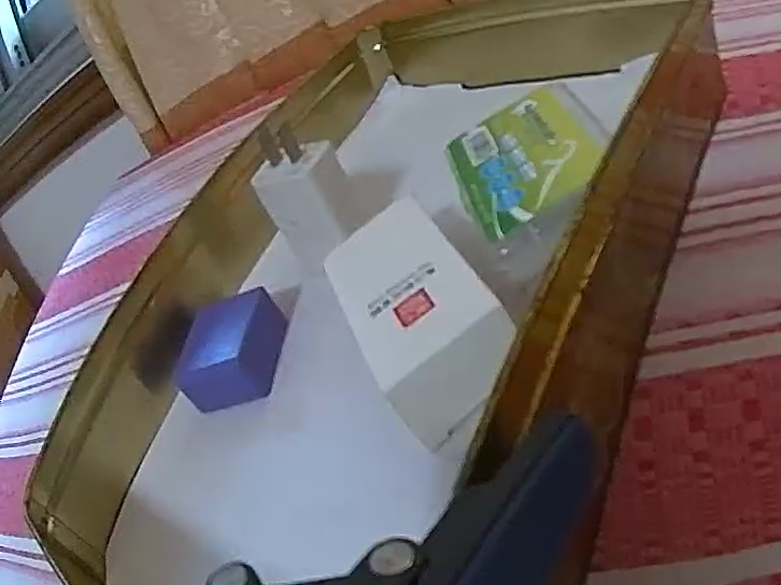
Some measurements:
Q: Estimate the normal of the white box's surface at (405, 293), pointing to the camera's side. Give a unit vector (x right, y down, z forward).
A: [-0.48, -0.68, -0.55]
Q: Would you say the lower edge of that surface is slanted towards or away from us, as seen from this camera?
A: Towards.
